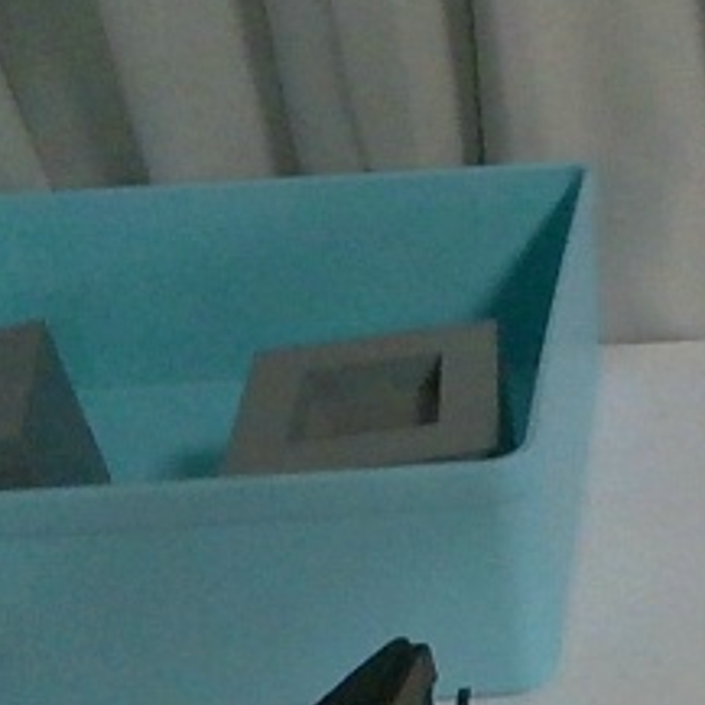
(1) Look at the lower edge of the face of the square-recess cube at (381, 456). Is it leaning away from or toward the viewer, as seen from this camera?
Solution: toward the viewer
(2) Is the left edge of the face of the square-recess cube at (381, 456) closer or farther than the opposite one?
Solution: farther
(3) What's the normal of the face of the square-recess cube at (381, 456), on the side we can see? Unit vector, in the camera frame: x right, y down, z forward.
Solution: (-0.21, -0.84, -0.50)
